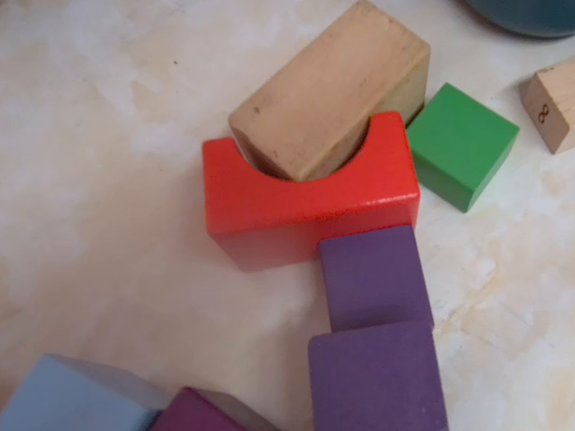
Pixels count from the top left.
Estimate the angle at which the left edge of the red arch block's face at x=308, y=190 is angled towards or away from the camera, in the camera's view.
Away by 12°.
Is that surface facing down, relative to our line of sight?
No.
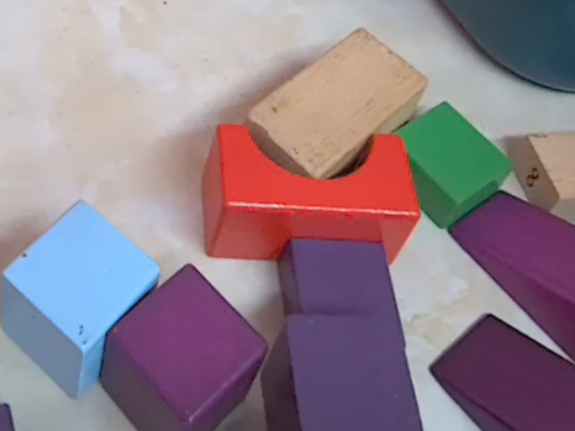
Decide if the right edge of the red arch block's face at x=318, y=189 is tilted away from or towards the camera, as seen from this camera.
Away.
